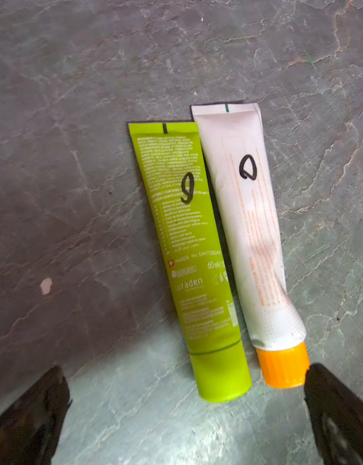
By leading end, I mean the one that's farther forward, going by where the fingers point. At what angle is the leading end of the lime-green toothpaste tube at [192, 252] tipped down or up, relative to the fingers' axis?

47 deg up

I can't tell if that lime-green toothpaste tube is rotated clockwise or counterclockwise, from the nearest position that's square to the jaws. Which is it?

counterclockwise

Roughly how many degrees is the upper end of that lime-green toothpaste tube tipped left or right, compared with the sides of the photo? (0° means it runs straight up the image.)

13 deg left

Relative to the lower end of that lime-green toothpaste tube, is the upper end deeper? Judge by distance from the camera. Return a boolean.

true

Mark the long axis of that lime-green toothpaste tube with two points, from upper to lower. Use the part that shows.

[159, 115] and [227, 401]

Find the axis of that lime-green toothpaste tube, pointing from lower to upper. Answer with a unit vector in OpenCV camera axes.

[-0.23, -0.94, 0.26]

